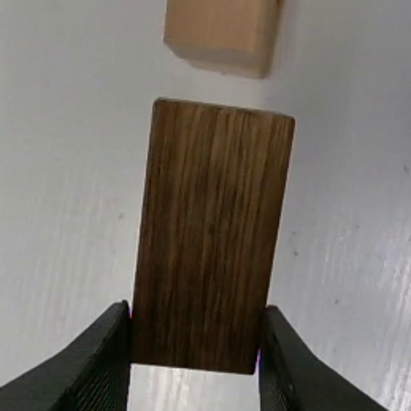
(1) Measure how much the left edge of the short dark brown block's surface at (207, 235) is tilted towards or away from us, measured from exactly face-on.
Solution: 2 degrees towards
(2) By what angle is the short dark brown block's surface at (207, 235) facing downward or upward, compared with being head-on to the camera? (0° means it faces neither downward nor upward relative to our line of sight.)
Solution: 11 degrees down
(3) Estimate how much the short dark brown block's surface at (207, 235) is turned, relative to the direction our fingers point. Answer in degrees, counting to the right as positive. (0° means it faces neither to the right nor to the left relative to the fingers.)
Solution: 5
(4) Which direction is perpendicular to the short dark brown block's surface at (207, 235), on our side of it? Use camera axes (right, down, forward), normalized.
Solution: (0.03, 0.15, -0.99)
